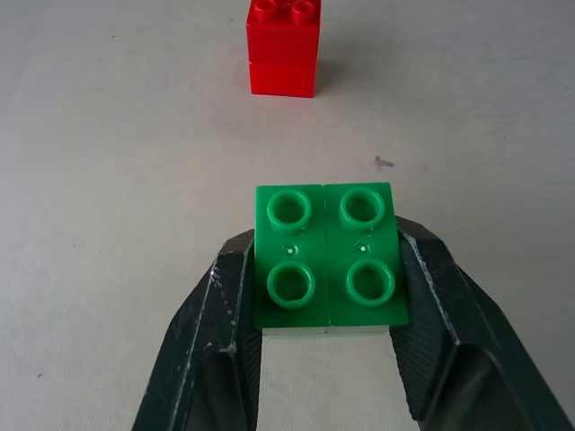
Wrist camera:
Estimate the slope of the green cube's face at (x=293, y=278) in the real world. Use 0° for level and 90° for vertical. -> 10°
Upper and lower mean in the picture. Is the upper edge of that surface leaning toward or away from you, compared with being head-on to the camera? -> away from me
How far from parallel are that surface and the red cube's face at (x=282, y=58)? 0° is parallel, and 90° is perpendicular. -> 76°
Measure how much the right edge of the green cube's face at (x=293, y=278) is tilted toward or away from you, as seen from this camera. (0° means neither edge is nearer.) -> 5° toward me
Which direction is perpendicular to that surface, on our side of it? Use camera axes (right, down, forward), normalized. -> [-0.10, -0.34, -0.94]
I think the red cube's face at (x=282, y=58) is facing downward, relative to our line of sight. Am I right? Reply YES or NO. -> YES
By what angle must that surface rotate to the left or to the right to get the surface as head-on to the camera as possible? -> turn it 2° to the right
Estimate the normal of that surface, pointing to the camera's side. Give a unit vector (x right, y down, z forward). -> [-0.02, 0.83, -0.56]
